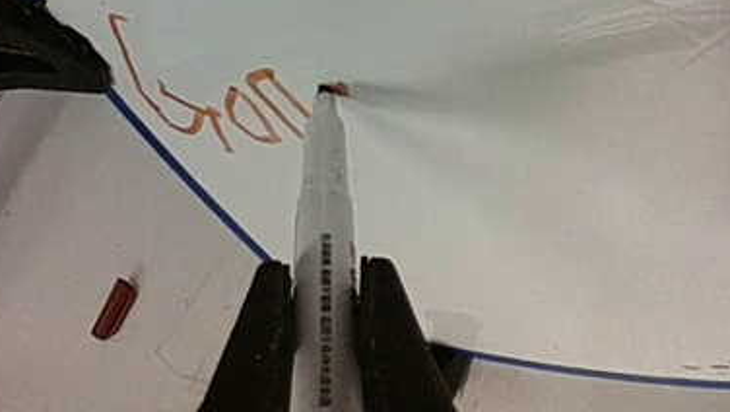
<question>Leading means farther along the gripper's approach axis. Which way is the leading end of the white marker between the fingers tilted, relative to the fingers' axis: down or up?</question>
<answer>Down</answer>
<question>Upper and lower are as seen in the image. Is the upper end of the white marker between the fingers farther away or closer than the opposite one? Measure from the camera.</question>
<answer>Farther away</answer>
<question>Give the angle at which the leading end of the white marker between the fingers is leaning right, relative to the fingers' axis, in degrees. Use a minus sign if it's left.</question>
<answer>0</answer>
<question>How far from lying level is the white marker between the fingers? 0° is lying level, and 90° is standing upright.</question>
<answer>28 degrees</answer>
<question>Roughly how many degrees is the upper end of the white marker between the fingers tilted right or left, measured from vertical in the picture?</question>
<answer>0 degrees</answer>
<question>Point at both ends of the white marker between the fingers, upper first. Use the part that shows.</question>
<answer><326, 86> and <326, 411></answer>
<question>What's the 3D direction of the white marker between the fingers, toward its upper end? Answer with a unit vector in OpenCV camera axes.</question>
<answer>[-0.05, -0.59, 0.80]</answer>
